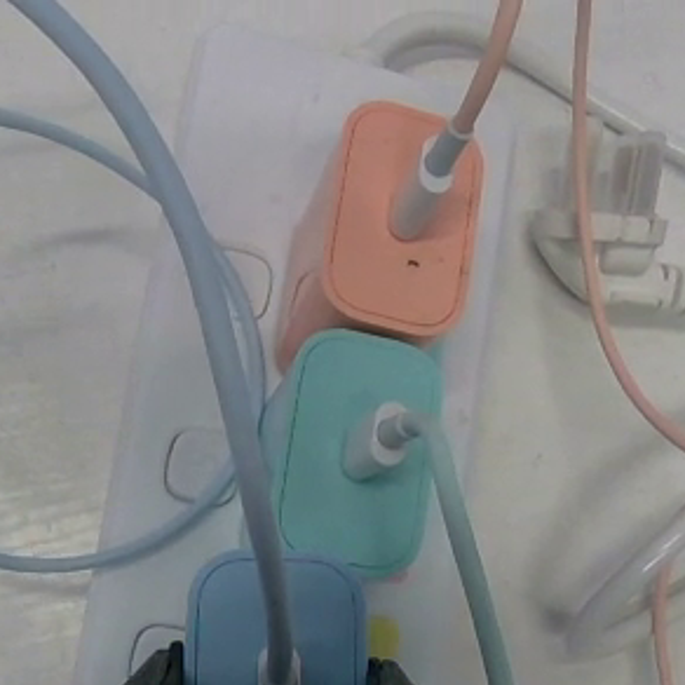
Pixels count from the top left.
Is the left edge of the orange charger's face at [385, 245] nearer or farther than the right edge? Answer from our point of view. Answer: Nearer
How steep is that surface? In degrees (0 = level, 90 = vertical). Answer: 4°
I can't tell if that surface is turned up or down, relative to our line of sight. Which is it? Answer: Up
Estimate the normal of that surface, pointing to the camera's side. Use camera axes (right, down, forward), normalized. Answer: [0.16, -0.28, -0.95]
